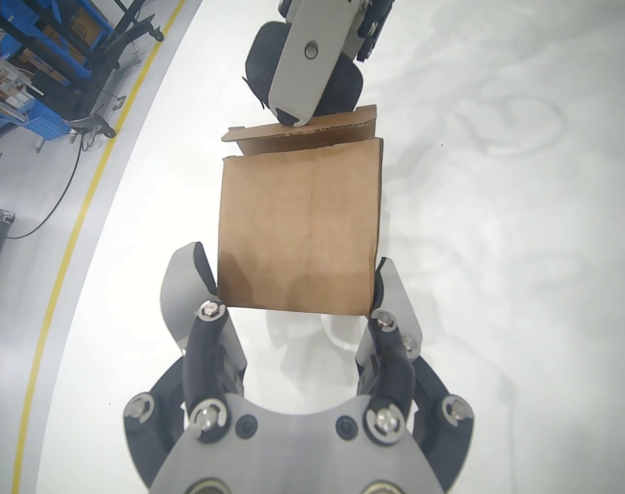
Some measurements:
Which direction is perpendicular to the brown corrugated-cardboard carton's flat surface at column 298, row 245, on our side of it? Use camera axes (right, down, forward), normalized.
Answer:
[-0.20, -0.30, -0.93]
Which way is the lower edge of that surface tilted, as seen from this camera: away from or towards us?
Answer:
Towards
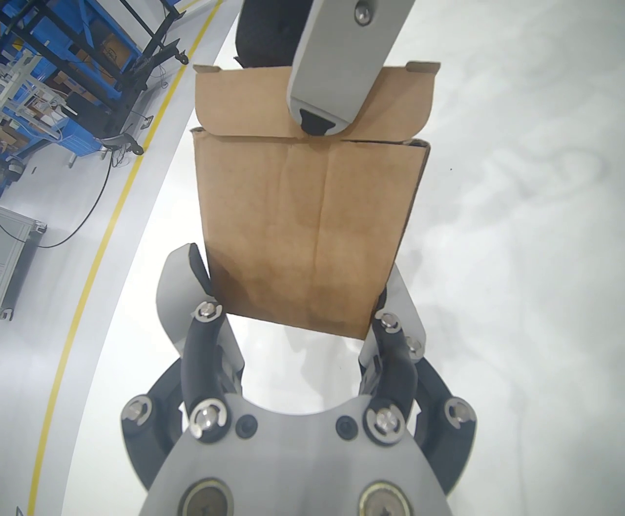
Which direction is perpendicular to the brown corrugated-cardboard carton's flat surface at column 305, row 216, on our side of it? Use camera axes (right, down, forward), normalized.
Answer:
[-0.15, 0.40, -0.90]
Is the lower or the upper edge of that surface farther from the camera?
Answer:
Lower
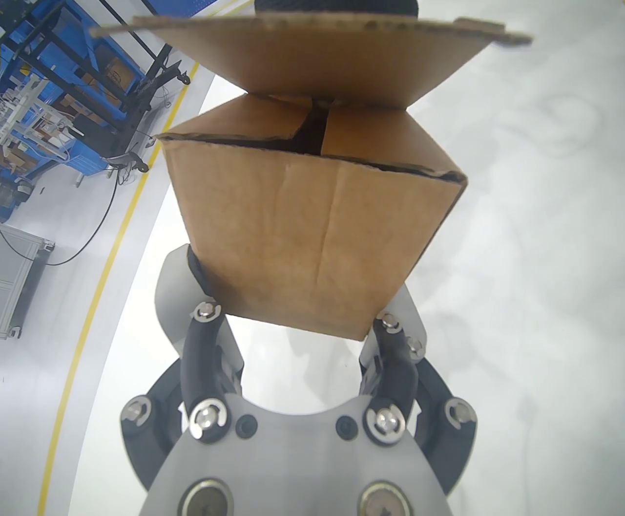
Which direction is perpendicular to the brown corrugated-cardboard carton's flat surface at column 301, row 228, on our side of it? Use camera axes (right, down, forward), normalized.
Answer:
[-0.15, 0.67, -0.72]
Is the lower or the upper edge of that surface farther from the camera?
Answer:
Lower
